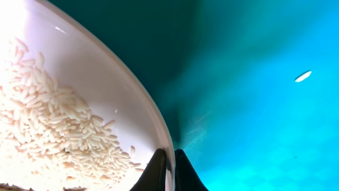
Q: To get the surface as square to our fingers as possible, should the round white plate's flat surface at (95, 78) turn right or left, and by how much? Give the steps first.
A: Normal (right, down, forward): x=-0.02, y=0.48, z=-0.88
Fingers: x=0.01, y=-0.44, z=0.90
Result: turn it 1° right
